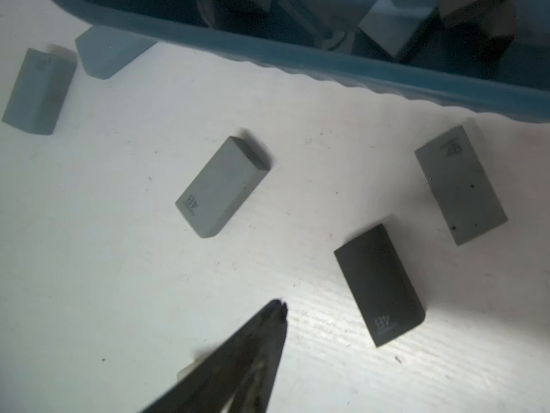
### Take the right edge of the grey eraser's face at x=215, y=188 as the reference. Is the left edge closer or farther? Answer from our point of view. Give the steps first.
Normal (right, down, forward): x=-0.49, y=0.10, z=-0.86
Result: farther

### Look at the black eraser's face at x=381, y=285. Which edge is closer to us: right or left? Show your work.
Normal (right, down, forward): x=-0.53, y=0.03, z=-0.85
Result: right

